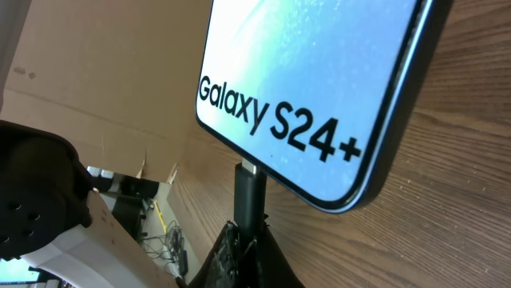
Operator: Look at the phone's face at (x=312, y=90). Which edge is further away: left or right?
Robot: left
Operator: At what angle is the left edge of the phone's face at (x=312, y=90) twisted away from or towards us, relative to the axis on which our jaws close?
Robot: 51° away
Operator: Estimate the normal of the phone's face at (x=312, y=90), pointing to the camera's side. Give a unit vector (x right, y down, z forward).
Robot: [-0.78, -0.06, -0.63]
